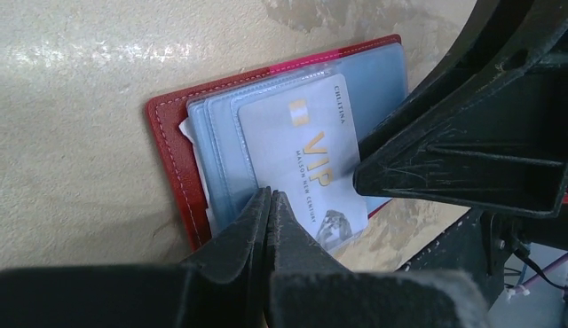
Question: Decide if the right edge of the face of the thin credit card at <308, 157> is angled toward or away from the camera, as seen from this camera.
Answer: Away from the camera.

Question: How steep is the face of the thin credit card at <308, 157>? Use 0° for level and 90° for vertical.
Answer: 12°.

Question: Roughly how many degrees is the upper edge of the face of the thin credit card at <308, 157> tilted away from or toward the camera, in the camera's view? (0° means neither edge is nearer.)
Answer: Toward the camera by 13°.

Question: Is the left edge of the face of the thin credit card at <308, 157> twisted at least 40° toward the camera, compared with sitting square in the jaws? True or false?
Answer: False.

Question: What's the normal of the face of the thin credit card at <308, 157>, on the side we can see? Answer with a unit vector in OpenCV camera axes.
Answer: [0.47, 0.21, -0.86]

